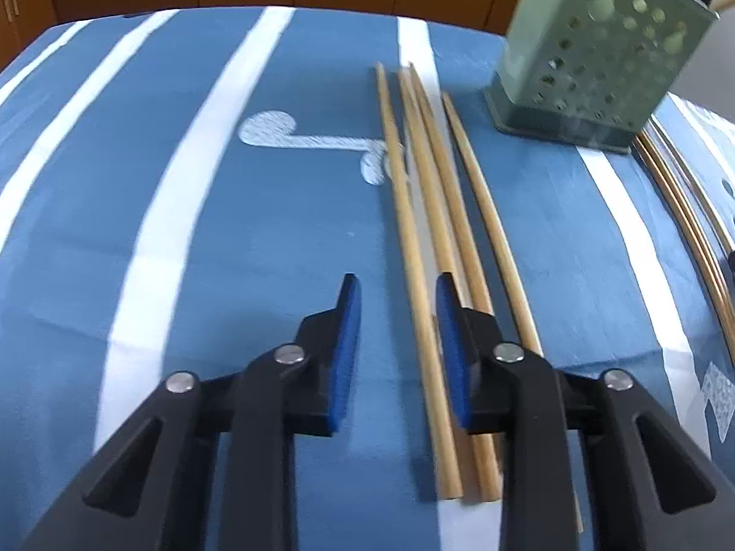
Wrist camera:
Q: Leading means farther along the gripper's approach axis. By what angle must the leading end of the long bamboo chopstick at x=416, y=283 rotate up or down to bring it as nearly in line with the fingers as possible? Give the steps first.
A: Ends: upper x=378, y=63; lower x=452, y=498
Axis, lower to upper (right, down, forward): [-0.08, -0.88, 0.47]
Fingers: [0.07, -0.47, 0.88]
Result: turn it 35 degrees down
